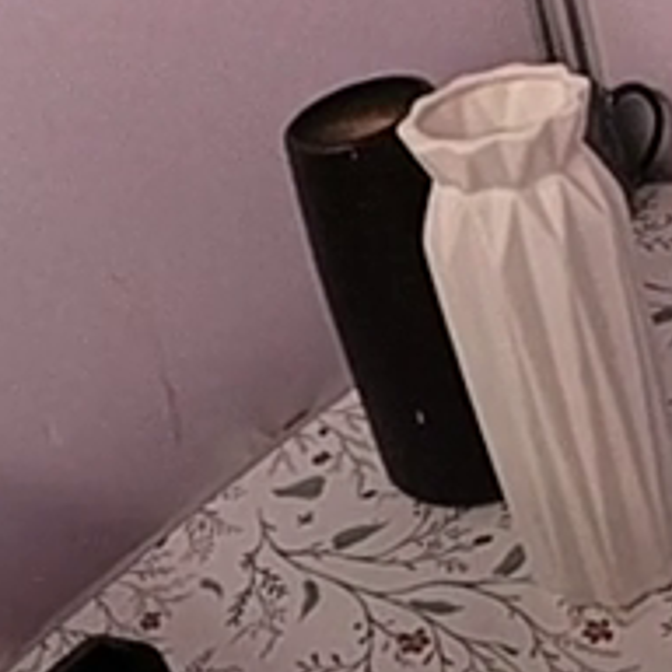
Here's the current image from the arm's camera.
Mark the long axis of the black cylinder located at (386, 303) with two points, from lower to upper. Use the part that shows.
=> (446, 515) and (330, 89)
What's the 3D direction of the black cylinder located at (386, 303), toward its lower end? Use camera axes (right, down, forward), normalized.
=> [0.27, 0.83, 0.49]
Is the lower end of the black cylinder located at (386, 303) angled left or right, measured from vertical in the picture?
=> right
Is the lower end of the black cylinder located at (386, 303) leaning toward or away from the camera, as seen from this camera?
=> away from the camera
